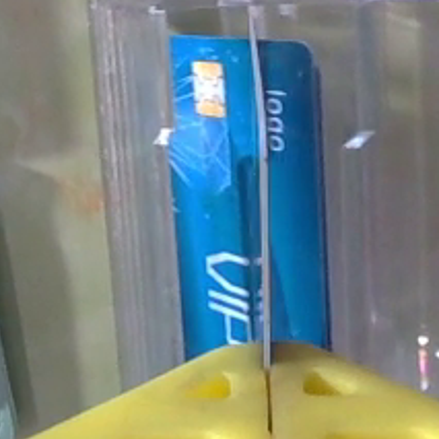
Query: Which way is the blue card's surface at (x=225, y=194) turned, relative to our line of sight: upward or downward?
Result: Down.
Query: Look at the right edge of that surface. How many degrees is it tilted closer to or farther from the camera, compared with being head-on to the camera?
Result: Closer by 47°.
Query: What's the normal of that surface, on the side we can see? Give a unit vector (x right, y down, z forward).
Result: x=-0.71, y=0.27, z=-0.65
